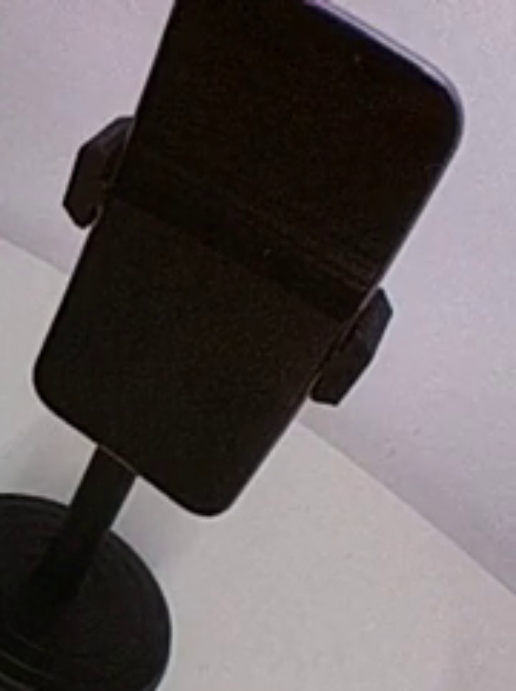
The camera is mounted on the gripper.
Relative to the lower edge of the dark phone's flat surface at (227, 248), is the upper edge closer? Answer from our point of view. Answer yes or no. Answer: Yes
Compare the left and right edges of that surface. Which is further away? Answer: The left edge
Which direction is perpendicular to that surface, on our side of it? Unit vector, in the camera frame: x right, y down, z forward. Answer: (-0.28, 0.36, -0.89)
